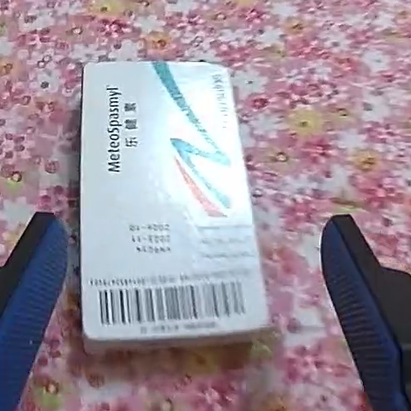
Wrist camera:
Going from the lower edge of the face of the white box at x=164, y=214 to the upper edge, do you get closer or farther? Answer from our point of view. farther
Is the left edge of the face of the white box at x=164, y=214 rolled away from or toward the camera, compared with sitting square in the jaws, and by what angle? toward the camera by 9°
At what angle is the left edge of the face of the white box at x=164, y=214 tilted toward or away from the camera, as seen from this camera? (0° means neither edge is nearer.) toward the camera by 7°
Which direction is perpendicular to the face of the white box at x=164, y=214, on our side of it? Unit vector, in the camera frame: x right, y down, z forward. [0.18, -0.40, -0.90]
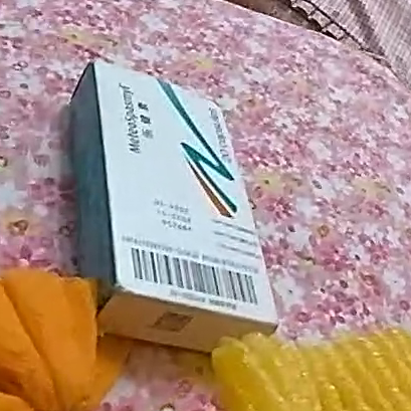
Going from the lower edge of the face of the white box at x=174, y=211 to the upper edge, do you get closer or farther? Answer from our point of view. farther
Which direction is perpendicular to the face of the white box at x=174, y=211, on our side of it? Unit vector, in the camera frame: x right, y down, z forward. [0.53, -0.61, -0.59]
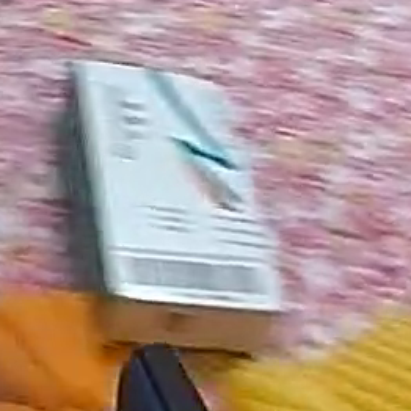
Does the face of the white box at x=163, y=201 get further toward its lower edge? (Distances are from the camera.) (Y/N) N
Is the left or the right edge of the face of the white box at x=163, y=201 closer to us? the left edge
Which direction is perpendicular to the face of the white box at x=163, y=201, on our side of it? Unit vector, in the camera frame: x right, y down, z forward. [0.37, -0.65, -0.67]
